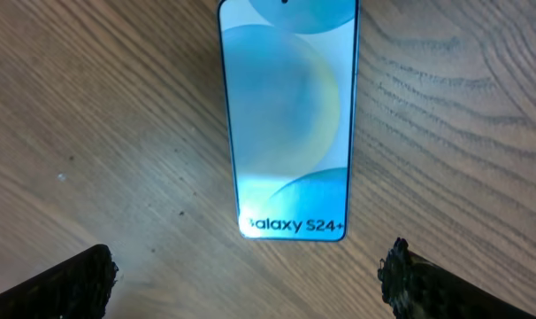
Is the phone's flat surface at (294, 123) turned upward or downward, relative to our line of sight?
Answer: Downward
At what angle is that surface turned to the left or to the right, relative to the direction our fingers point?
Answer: 9° to the left
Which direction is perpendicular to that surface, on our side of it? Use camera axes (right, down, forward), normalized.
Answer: (-0.11, 0.38, -0.92)
